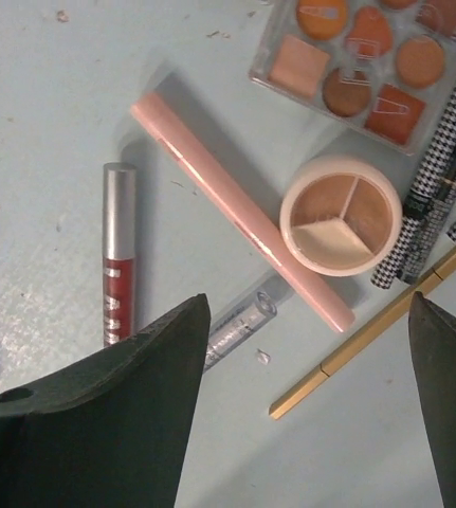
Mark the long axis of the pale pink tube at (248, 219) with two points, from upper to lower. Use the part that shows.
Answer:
(141, 98) and (346, 329)
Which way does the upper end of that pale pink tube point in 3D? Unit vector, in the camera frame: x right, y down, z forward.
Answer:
x=-0.66, y=-0.72, z=-0.19
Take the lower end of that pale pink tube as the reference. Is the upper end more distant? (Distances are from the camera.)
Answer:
No.
